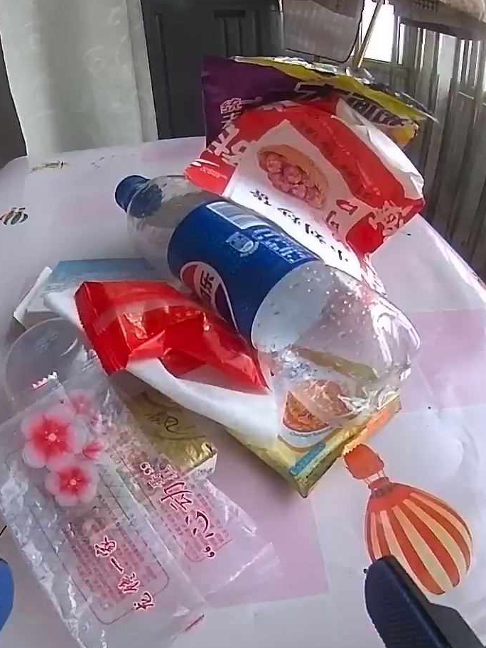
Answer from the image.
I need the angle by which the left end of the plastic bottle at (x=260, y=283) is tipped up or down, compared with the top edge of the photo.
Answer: up by 39 degrees
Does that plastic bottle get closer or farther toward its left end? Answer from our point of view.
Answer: farther
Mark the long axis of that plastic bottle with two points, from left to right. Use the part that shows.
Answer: (x=120, y=181) and (x=389, y=399)
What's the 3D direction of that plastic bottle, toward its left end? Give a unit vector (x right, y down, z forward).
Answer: [-0.64, -0.59, 0.49]
